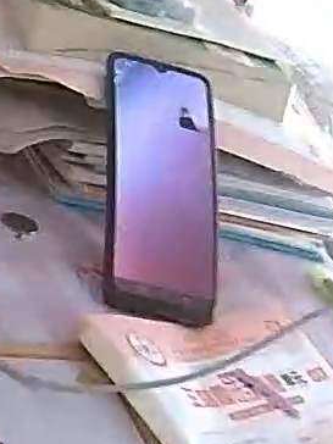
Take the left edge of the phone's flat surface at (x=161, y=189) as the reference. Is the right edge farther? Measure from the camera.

yes

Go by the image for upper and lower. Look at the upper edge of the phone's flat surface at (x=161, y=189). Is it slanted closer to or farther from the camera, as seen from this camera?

farther

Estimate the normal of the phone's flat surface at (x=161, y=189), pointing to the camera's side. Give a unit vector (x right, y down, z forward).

(0.39, -0.37, -0.84)

